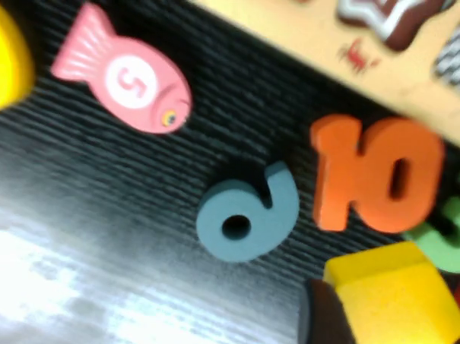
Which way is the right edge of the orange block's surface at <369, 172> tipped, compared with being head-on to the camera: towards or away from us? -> Away.
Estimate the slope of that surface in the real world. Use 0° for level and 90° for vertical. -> 3 degrees.
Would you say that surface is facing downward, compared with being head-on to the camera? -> Yes.
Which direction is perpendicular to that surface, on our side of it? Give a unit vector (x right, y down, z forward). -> (0.07, 0.32, -0.95)
